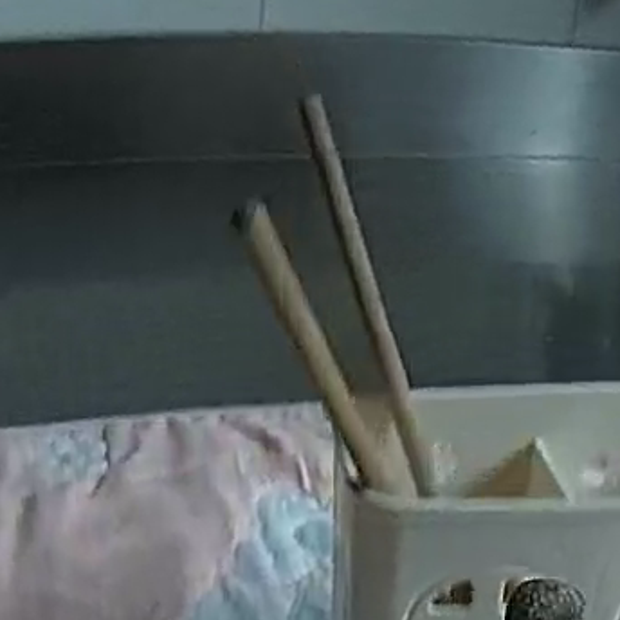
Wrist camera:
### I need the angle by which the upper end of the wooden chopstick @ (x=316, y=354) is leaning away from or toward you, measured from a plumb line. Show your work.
Ends: upper (x=243, y=204); lower (x=391, y=503)
Axis, lower to upper (right, down, forward): [-0.36, -0.73, -0.58]
Up: [0.05, -0.92, -0.39]
Result: 16 degrees toward me

